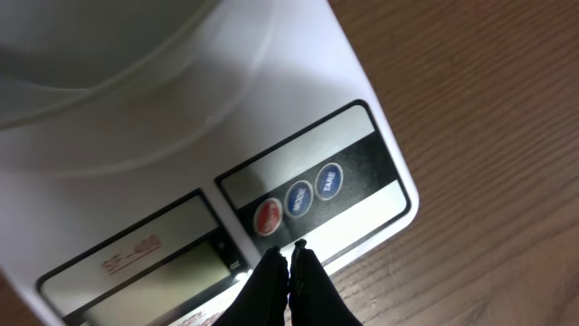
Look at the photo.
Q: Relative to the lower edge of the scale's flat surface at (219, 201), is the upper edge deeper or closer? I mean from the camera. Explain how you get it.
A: Normal (right, down, forward): [0.19, 0.12, -0.98]
Result: Closer
